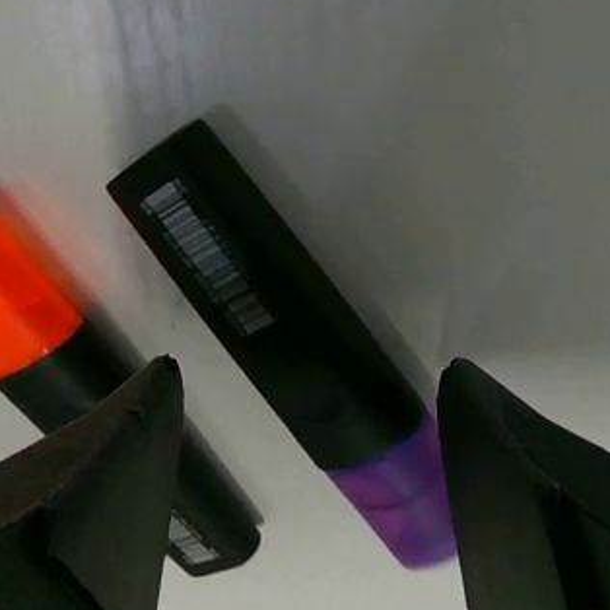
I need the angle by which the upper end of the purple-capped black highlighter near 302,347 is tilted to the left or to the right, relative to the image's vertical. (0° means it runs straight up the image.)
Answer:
Left by 35 degrees.
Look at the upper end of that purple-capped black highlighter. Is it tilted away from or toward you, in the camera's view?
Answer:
Toward.
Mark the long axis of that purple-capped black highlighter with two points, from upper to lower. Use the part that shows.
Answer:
159,144 and 450,557
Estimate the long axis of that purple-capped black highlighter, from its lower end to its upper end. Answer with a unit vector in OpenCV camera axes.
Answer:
(-0.55, -0.79, -0.27)
